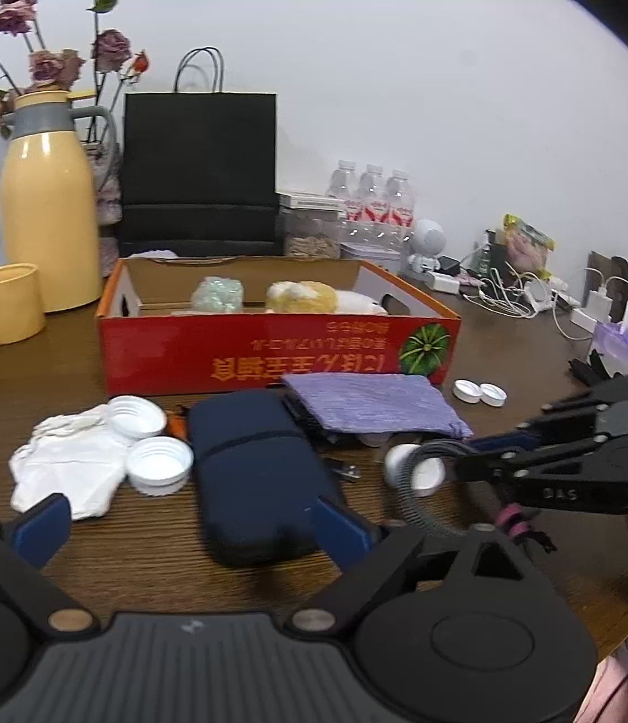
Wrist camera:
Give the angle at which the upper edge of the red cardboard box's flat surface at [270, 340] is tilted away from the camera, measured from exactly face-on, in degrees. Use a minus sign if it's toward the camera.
-26
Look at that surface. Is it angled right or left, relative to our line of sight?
Right
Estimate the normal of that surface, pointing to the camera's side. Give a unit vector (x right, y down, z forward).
x=0.32, y=0.48, z=-0.82
